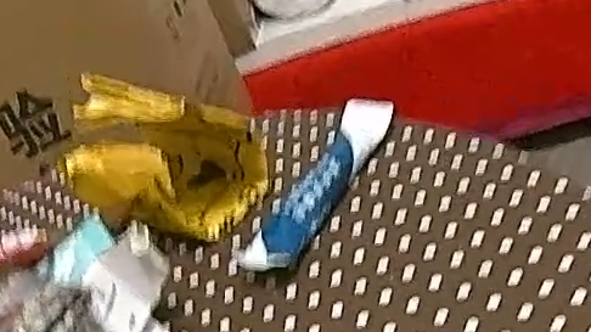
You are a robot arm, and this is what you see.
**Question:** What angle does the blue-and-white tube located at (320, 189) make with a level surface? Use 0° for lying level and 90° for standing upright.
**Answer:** 1°

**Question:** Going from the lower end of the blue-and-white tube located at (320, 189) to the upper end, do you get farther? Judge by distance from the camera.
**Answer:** yep

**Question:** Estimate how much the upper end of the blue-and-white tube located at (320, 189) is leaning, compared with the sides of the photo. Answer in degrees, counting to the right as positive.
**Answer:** 36

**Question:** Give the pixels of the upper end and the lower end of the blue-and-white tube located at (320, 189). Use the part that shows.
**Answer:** (385, 100) and (257, 279)

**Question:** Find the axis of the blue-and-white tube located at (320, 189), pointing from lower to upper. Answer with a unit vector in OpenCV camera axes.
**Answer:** (0.47, -0.61, 0.64)

